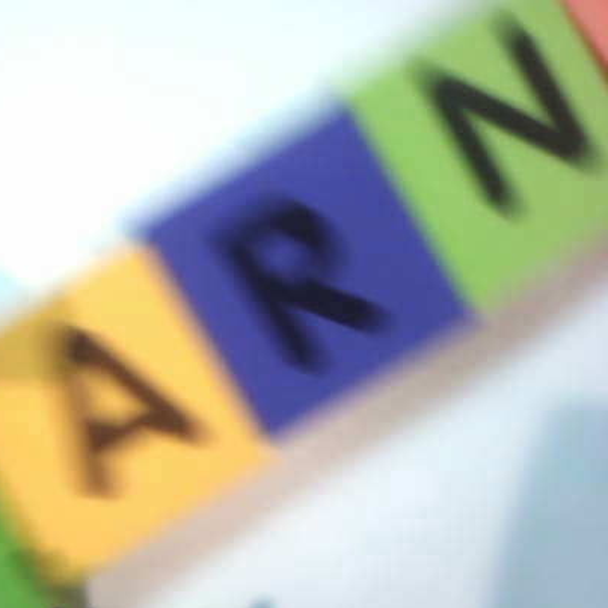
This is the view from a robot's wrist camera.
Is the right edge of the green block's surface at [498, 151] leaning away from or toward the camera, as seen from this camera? Away from the camera
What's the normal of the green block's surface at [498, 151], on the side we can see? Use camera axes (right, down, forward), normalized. x=0.31, y=-0.07, z=-0.95
